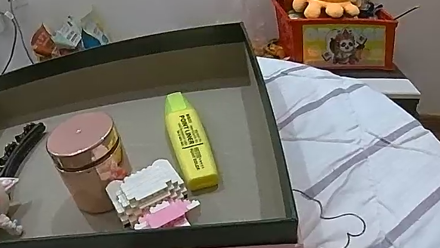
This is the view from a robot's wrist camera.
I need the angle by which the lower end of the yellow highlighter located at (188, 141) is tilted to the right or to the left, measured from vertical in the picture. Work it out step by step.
Ends: lower (205, 189); upper (171, 93)
Result: to the right by 19°
